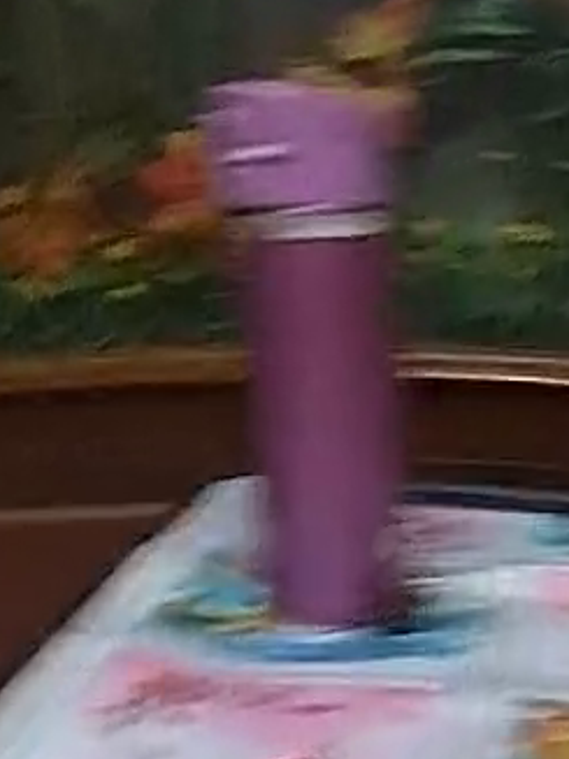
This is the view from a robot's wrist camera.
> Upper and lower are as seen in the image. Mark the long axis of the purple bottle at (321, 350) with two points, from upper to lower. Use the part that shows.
(300, 75) and (334, 630)
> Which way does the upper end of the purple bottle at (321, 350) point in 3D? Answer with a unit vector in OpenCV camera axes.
x=-0.04, y=-0.98, z=-0.17
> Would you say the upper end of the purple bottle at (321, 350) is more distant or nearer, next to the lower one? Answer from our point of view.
Nearer
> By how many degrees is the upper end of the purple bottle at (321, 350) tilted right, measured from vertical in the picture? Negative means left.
-3
